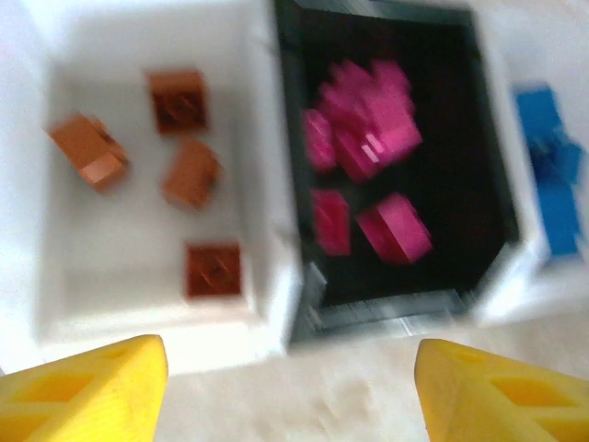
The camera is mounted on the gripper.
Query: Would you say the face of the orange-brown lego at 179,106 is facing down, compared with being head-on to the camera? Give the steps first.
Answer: Normal (right, down, forward): x=0.23, y=0.74, z=-0.63
Result: yes
